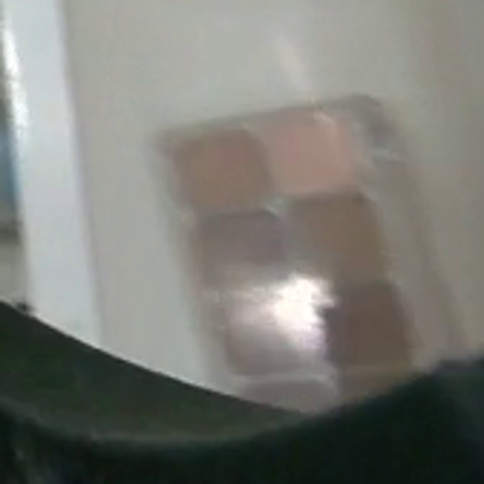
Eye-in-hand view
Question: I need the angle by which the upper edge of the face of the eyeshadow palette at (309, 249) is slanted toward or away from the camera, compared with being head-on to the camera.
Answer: away by 5 degrees

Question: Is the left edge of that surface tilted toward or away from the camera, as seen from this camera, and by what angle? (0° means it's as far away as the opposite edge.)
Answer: toward by 7 degrees

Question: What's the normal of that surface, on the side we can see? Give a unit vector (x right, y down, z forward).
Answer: [0.08, -0.09, -0.99]

